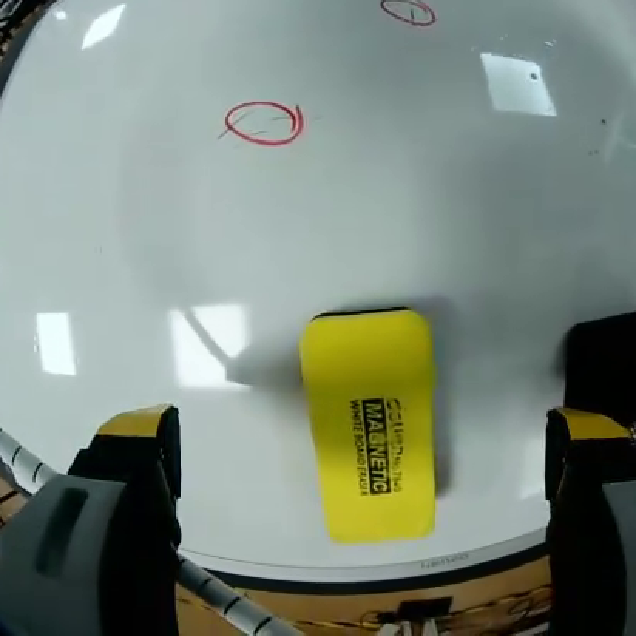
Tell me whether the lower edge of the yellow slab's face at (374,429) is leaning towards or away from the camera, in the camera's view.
Away

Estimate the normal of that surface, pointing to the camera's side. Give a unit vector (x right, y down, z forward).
[-0.14, 0.08, -0.99]

